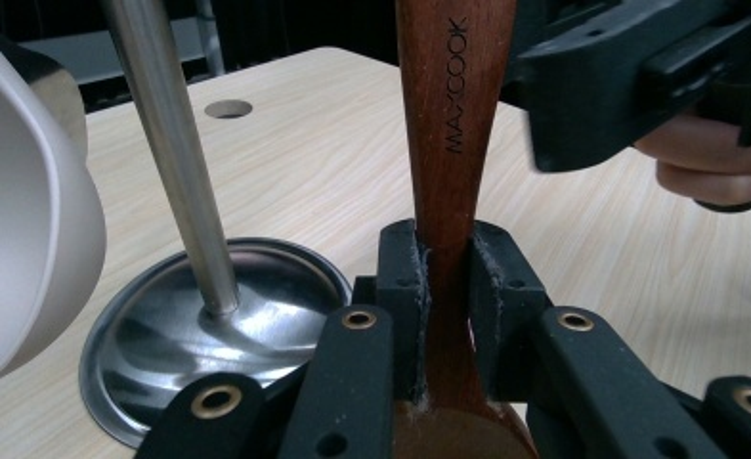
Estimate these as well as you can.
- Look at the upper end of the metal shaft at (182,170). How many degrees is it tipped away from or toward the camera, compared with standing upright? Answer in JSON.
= {"direction": "none", "degrees": 0}
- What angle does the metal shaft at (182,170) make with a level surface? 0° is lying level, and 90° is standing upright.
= 89°
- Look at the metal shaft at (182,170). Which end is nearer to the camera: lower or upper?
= Upper
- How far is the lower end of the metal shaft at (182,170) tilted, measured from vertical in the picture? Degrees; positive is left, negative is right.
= -17
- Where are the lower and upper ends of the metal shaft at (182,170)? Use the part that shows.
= (226,313) and (130,0)
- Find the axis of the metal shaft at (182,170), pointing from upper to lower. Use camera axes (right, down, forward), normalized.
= [-0.03, 0.76, 0.65]
